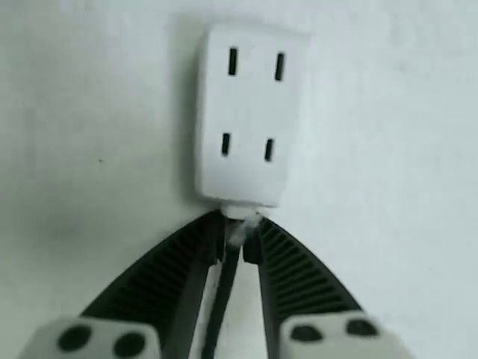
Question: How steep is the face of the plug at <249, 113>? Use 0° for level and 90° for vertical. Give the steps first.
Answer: Normal (right, down, forward): x=0.02, y=0.30, z=-0.95
Up: x=-0.01, y=0.28, z=-0.96
Result: 2 degrees.

